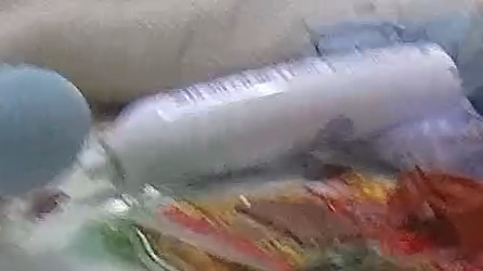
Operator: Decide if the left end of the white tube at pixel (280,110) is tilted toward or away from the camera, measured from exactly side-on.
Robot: Toward
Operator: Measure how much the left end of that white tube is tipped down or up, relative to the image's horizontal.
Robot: 15° down
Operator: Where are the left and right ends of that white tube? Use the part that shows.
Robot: (107,165) and (458,74)
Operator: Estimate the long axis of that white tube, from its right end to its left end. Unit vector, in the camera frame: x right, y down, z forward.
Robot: x=-0.92, y=0.28, z=-0.29
